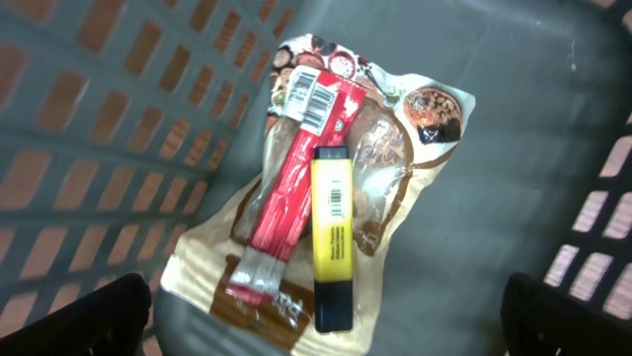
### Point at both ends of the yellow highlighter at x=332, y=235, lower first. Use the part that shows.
x=334, y=331 and x=330, y=147

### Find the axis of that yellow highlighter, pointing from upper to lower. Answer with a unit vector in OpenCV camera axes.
[0.03, 1.00, 0.07]

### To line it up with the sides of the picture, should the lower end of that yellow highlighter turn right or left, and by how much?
Turn it 1° left

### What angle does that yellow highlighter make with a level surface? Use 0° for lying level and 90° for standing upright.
8°

